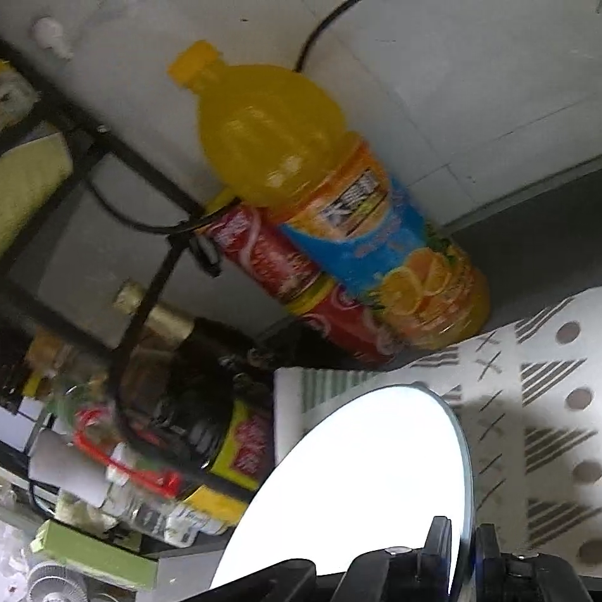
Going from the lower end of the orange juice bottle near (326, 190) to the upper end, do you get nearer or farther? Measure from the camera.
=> Nearer.
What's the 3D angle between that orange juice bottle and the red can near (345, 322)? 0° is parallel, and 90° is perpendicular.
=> 4 deg.
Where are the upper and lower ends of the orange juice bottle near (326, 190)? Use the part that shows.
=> (183, 51) and (468, 339)
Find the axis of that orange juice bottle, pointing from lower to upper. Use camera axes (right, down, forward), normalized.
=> (-0.72, -0.62, -0.30)
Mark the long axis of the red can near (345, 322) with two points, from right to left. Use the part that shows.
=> (391, 358) and (299, 286)
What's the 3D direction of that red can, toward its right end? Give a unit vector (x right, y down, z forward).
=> (0.74, 0.57, 0.35)
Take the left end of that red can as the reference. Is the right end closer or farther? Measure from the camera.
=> Farther.
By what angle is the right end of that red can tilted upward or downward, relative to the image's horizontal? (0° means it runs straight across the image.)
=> Down by 38 deg.
